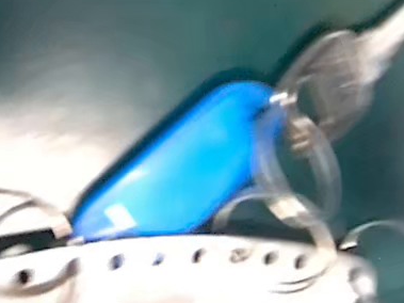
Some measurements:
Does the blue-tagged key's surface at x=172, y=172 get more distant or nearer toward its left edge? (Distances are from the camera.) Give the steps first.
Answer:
Normal (right, down, forward): [0.50, 0.47, -0.73]
Result: nearer
